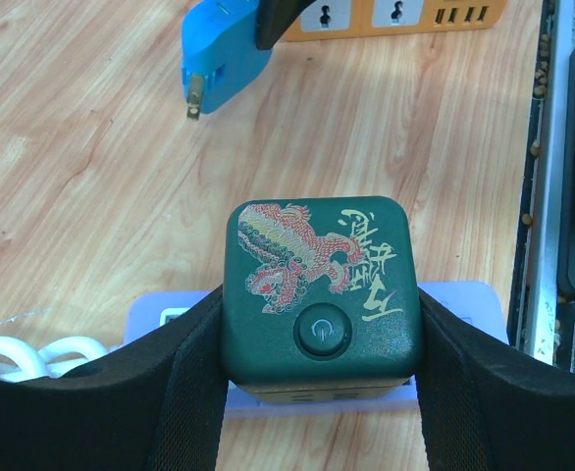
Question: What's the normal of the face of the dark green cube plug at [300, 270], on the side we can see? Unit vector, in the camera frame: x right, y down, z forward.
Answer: (-0.07, -0.43, -0.90)

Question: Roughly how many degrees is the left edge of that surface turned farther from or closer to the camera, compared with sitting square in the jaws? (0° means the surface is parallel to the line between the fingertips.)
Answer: closer by 1 degree

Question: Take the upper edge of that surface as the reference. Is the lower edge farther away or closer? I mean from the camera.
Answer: closer

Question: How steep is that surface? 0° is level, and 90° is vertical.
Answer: 2 degrees

